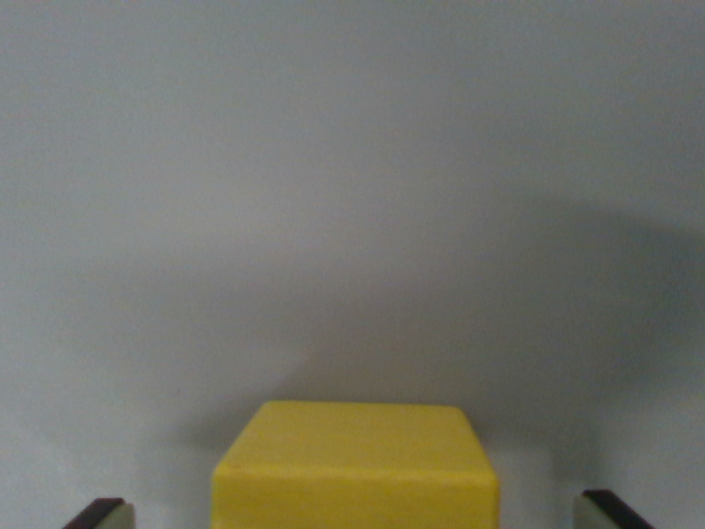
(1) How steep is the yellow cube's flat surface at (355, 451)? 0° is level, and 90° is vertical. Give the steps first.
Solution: Normal (right, down, forward): x=0.03, y=-1.00, z=-0.06
Up: x=-0.03, y=0.08, z=-1.00
Result: 89 degrees.
